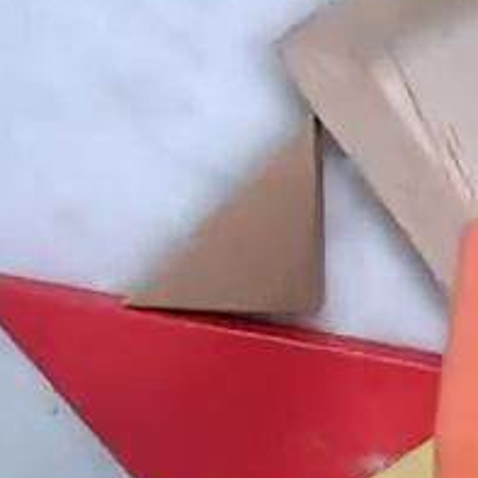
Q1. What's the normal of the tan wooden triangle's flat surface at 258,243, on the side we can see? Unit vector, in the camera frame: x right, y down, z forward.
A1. [-0.21, 0.27, -0.94]

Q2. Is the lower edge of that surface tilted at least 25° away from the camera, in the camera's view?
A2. Nope

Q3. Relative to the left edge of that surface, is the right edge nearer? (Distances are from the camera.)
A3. Yep

